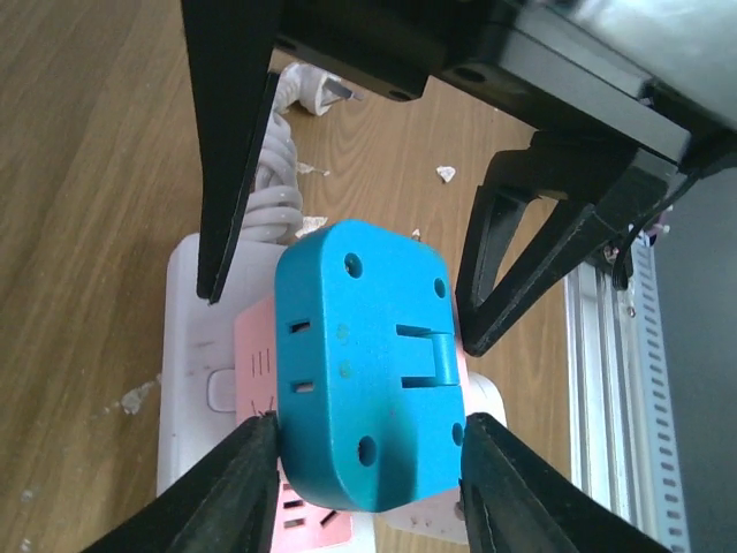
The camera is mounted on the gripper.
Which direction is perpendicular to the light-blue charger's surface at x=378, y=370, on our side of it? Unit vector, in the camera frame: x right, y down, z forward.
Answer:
(0.74, -0.22, -0.63)
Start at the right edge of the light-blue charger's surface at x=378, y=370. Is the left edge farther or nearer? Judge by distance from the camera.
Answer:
nearer
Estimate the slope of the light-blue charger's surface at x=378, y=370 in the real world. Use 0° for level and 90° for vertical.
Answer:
17°
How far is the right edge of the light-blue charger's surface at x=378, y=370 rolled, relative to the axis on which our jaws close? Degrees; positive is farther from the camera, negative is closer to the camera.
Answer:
48
